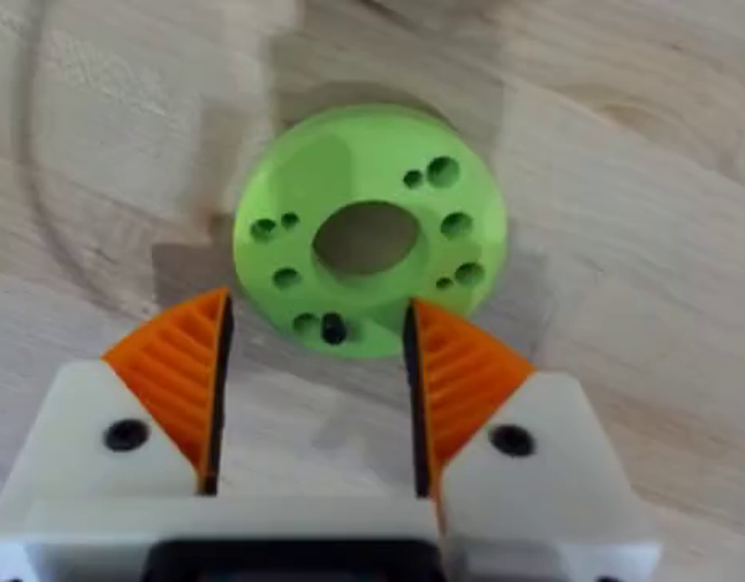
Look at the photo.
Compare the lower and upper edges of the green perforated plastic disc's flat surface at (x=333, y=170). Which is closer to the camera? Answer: Upper.
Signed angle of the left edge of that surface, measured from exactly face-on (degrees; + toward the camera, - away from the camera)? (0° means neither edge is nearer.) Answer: 3
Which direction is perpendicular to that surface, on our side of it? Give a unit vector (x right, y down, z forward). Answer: (0.10, 0.51, -0.86)
